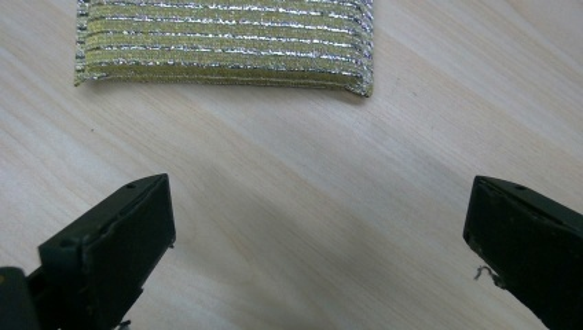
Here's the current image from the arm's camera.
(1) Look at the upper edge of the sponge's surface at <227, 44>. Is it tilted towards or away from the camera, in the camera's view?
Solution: away
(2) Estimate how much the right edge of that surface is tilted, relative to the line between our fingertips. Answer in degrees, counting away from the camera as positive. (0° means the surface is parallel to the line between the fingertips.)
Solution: 3
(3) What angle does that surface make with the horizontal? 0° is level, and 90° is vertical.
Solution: 2 degrees
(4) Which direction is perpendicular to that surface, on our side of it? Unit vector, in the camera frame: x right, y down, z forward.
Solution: (0.05, -0.18, -0.98)
